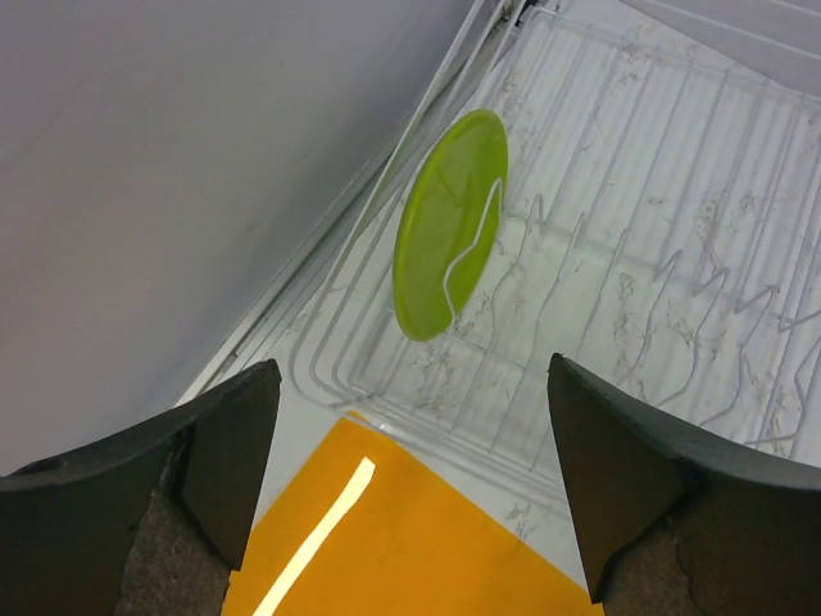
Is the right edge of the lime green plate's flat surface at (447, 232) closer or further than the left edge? Further.
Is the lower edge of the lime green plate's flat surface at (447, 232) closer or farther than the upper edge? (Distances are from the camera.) Farther.
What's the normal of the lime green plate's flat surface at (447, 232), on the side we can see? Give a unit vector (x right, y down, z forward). (0.87, 0.31, -0.39)
